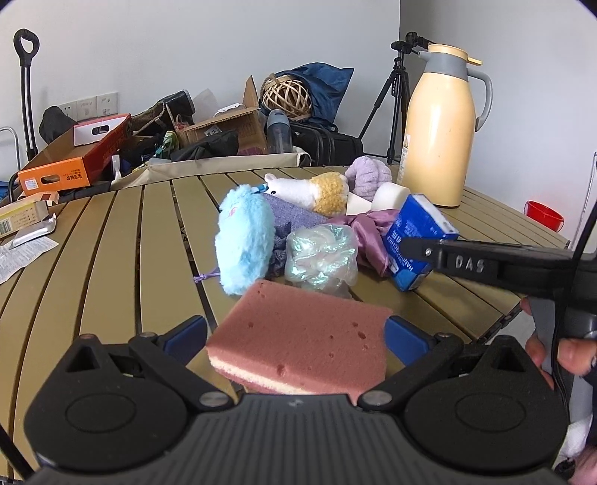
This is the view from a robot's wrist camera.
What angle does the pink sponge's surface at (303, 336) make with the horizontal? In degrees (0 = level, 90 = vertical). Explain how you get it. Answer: Normal (right, down, forward): (-0.01, -0.86, -0.52)
Up: (0.05, -0.88, -0.48)
Result: 4 degrees.
